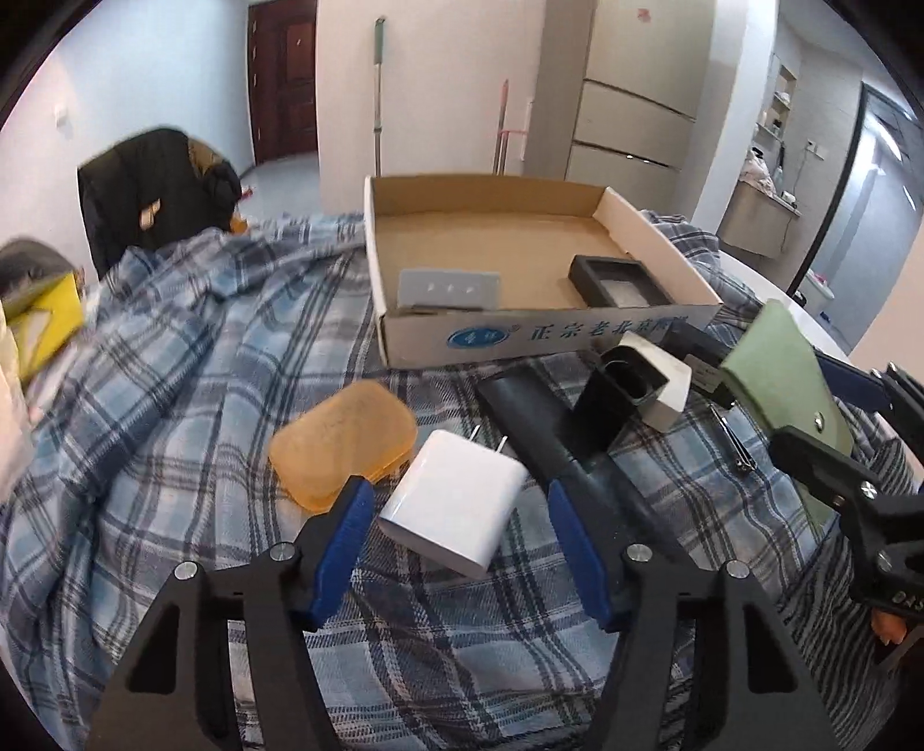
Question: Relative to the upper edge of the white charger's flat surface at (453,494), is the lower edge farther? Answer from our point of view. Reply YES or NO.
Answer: NO

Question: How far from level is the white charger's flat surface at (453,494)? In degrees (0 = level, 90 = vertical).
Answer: 2°

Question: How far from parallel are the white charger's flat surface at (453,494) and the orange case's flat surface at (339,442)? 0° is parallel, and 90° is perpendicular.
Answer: 6°

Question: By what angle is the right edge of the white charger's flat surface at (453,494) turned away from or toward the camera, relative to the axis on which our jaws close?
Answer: away from the camera by 4°

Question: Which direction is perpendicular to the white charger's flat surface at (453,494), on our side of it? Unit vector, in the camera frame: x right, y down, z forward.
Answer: x=0.09, y=-0.69, z=-0.72

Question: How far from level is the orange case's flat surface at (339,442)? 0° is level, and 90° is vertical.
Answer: 5°

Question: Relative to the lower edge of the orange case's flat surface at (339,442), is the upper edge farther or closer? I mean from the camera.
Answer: farther

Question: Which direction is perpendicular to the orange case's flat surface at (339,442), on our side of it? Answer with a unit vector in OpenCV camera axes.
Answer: x=0.16, y=-0.63, z=-0.76

